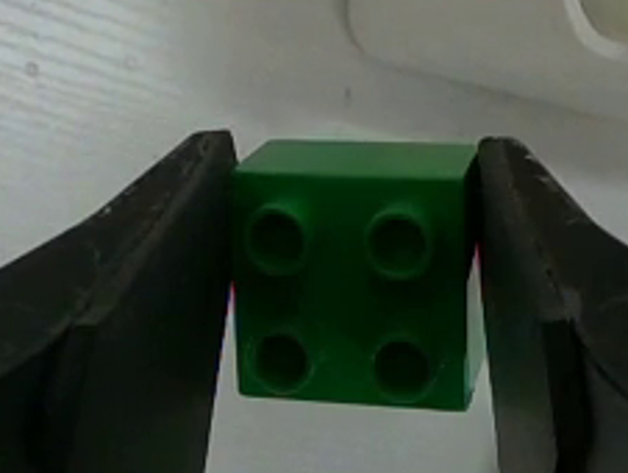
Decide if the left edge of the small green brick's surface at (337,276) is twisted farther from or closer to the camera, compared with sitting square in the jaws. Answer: farther
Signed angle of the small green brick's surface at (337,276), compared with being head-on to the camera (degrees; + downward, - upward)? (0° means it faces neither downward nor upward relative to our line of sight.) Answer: 19
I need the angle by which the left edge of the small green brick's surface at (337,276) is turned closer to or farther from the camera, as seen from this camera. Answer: farther by 14 degrees
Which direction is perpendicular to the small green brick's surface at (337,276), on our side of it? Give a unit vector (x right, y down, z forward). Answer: x=-0.25, y=0.29, z=-0.92
